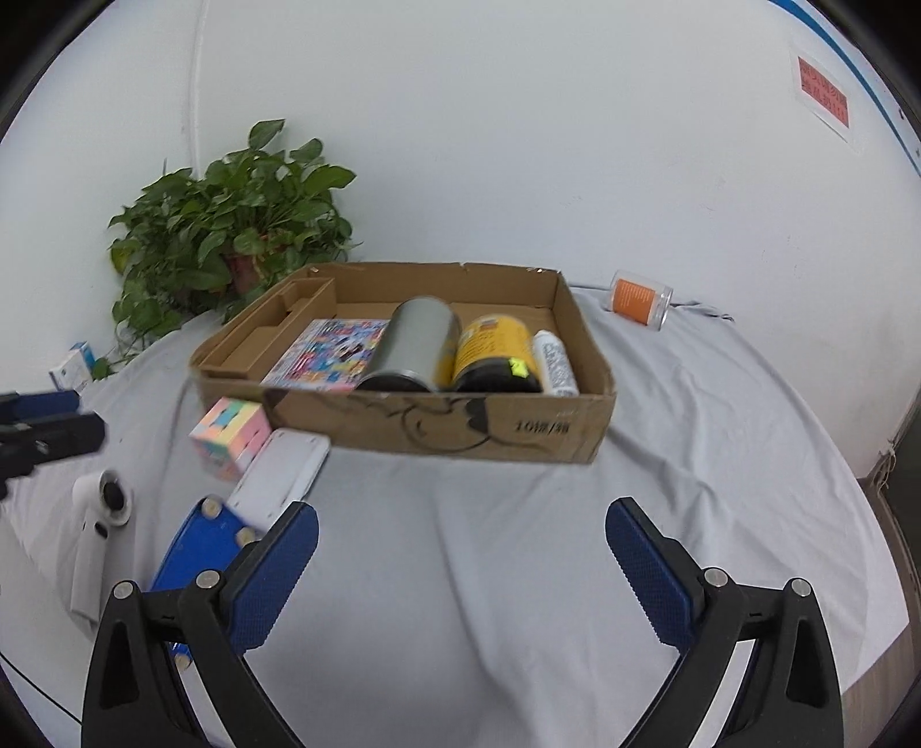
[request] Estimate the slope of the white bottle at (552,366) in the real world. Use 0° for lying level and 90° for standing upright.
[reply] 2°
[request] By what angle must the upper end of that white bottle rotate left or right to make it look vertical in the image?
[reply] turn it 23° right
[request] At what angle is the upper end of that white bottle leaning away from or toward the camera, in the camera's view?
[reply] 51° away
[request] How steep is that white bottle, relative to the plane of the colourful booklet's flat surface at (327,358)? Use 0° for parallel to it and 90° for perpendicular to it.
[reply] 1°
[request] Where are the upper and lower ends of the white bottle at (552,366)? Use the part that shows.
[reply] (537,331) and (567,400)
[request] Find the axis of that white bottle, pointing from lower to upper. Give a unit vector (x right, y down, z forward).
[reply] x=-0.05, y=-0.60, z=0.80
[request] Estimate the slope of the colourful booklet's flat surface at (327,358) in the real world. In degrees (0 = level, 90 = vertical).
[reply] 1°
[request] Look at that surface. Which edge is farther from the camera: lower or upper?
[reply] upper
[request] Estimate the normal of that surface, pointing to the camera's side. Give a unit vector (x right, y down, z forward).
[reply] x=0.02, y=-0.81, z=-0.58
